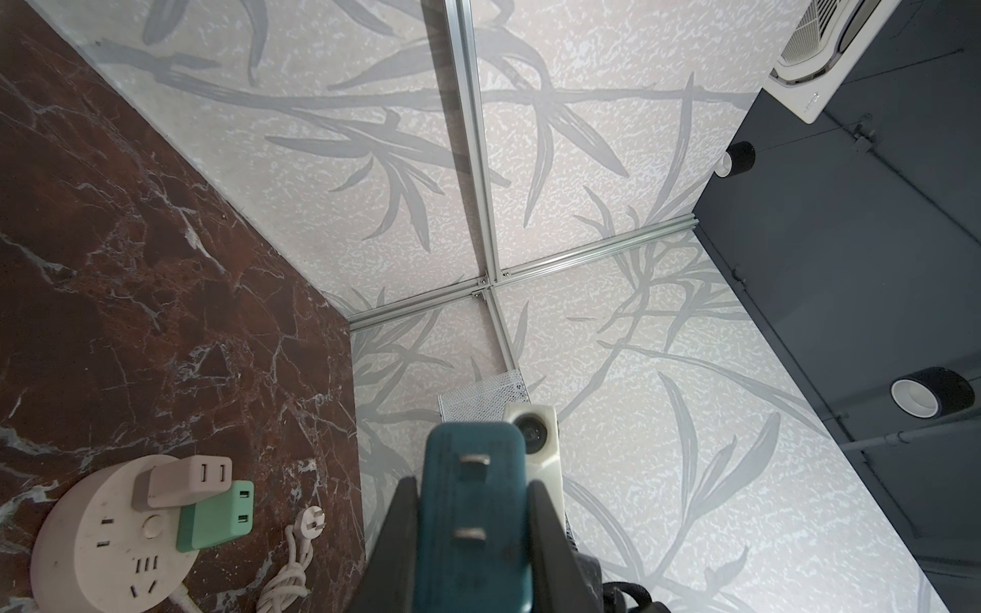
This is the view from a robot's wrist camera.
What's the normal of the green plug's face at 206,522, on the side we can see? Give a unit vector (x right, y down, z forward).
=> x=-0.01, y=-0.39, z=-0.92
